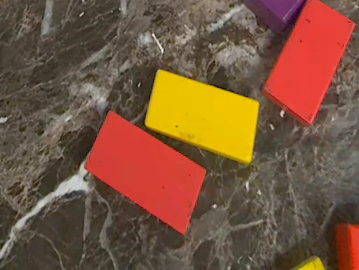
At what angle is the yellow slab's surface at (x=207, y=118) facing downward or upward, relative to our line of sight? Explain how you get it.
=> Normal (right, down, forward): x=-0.04, y=-0.10, z=-0.99
Result: up by 7 deg
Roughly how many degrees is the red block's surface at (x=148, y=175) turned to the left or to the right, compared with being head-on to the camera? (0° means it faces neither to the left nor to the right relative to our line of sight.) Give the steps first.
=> Normal (right, down, forward): x=-0.04, y=-0.10, z=-0.99
Result: left by 5 deg
